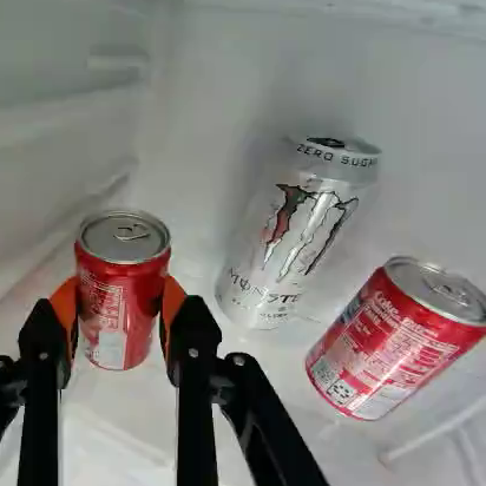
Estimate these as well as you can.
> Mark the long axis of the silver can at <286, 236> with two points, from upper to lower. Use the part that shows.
<337, 133> and <242, 325>
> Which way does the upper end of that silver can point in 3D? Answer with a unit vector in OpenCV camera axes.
[0.30, -0.82, -0.49]
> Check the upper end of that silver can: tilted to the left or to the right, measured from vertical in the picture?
Right.
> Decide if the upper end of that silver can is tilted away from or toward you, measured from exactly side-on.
Toward.
